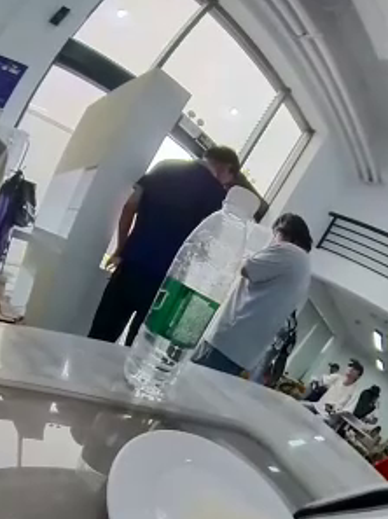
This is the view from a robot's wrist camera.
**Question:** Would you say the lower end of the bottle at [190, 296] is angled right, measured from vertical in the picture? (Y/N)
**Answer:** N

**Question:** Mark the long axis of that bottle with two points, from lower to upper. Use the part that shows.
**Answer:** [137, 391] and [251, 192]

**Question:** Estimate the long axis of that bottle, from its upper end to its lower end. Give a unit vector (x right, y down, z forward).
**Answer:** x=-0.49, y=0.85, z=-0.19

